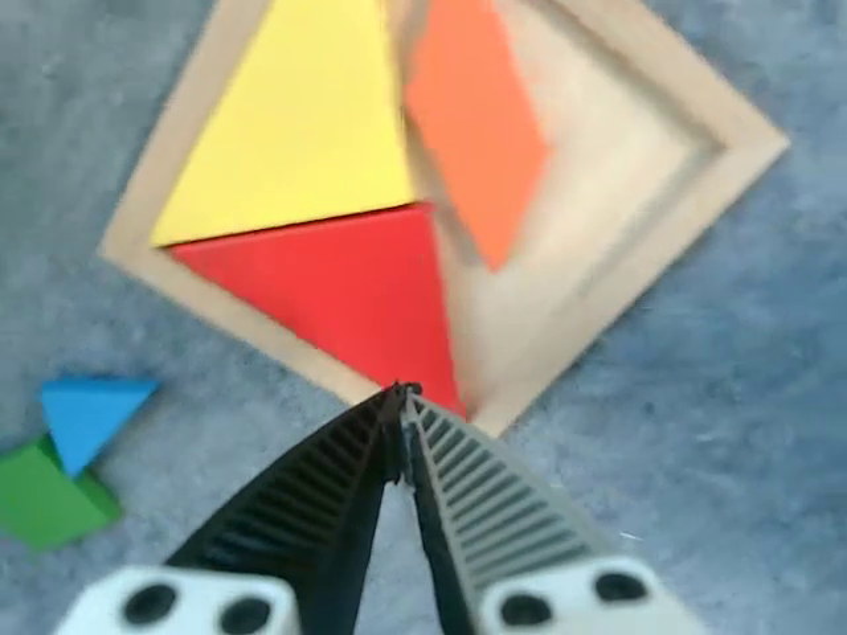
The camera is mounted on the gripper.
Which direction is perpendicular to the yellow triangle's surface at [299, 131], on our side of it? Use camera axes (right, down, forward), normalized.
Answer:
[-0.07, 0.43, -0.90]
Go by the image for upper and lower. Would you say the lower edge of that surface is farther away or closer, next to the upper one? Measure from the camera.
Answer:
farther away
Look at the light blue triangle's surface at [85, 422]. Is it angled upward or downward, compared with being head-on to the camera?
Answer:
down
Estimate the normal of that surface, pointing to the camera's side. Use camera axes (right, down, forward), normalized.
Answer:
[-0.05, 0.42, -0.91]
